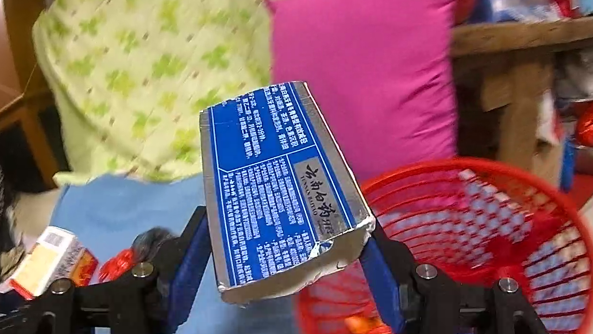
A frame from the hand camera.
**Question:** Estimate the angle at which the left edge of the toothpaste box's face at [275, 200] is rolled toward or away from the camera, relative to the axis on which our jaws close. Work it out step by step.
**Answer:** Normal (right, down, forward): x=-0.09, y=-0.57, z=-0.82
Line between the fingertips: x=1.00, y=0.00, z=0.06
Result: 8° away

